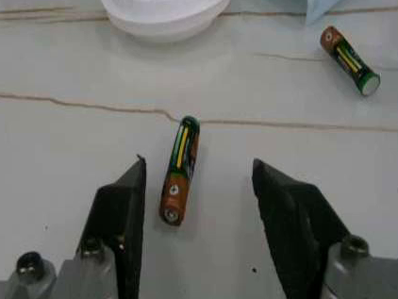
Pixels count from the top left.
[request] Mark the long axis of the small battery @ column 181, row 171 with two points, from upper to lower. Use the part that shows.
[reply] column 193, row 117 and column 169, row 224
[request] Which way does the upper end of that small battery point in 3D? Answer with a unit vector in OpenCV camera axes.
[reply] [0.18, -0.71, 0.68]
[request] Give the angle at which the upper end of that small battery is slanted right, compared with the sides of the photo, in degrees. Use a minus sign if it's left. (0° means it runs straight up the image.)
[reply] 13
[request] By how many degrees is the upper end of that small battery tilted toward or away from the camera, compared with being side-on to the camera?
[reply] 40 degrees away.
